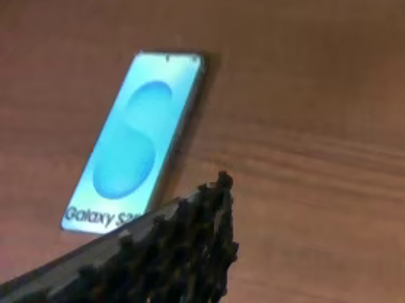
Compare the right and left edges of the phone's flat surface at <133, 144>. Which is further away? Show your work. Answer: Normal (right, down, forward): x=-0.57, y=-0.26, z=-0.78
Result: left
